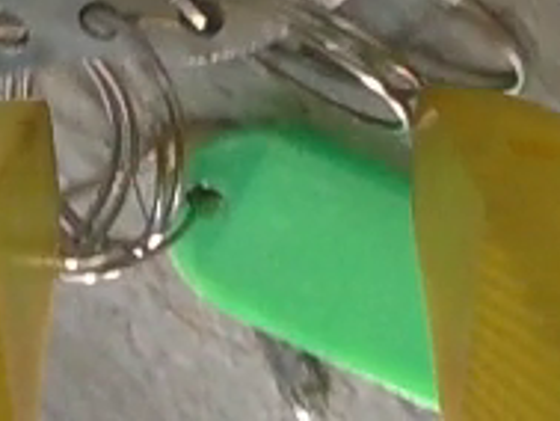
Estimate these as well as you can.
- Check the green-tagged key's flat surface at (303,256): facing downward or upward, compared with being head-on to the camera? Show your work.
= Normal (right, down, forward): x=-0.15, y=0.44, z=-0.89
Result: Downward.
